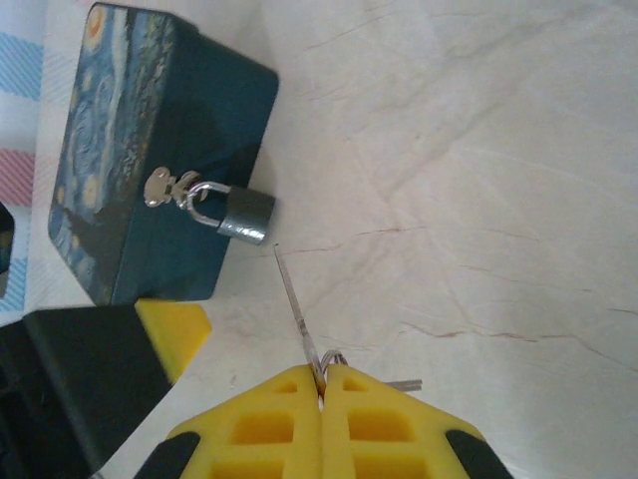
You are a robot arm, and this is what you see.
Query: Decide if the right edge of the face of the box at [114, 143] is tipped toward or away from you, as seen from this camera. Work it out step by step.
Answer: Normal (right, down, forward): [-0.63, -0.03, -0.78]
Result: toward
